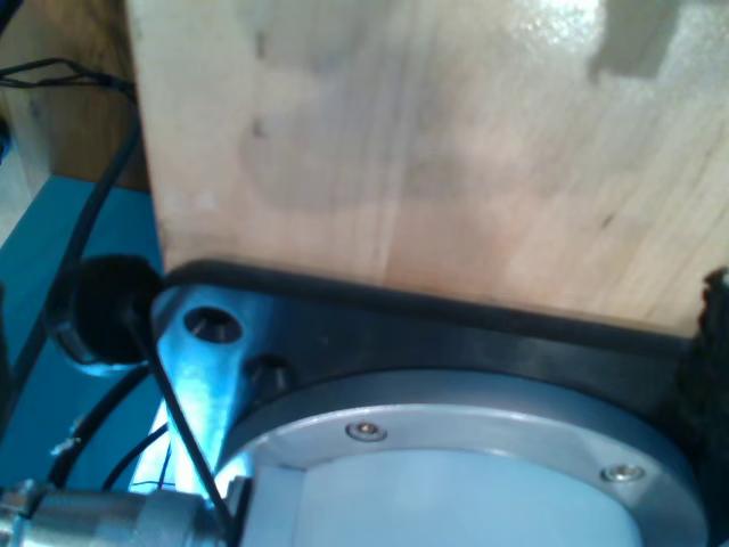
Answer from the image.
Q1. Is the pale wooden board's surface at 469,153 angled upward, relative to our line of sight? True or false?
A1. false

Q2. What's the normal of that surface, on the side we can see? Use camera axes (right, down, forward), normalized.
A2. x=-0.10, y=0.71, z=-0.70

